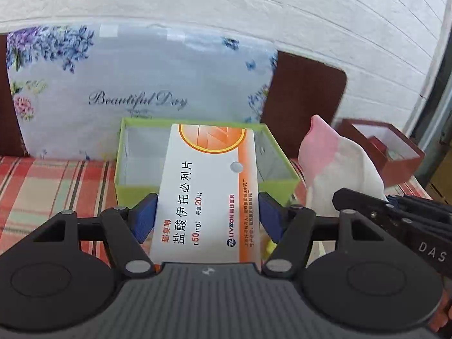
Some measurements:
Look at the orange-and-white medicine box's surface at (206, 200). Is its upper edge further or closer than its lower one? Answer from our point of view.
Further
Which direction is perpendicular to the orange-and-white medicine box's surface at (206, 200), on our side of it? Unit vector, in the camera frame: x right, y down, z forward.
[0.14, -0.53, -0.84]
